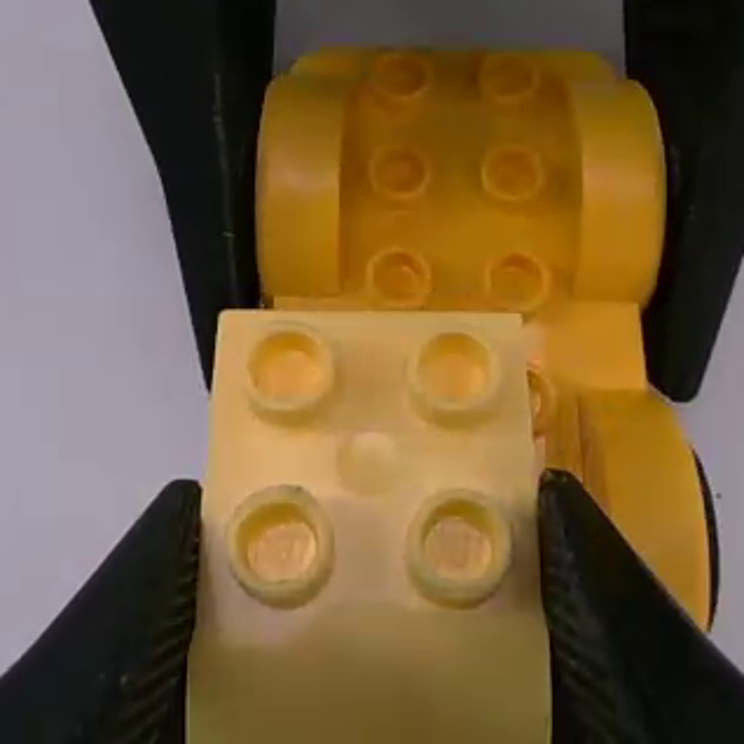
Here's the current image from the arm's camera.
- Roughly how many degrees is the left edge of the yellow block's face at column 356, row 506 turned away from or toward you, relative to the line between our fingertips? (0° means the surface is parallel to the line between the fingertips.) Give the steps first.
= Normal (right, down, forward): (0.01, -0.32, -0.95)
Line between the fingertips: (1.00, -0.01, 0.00)
Result: 1 deg toward
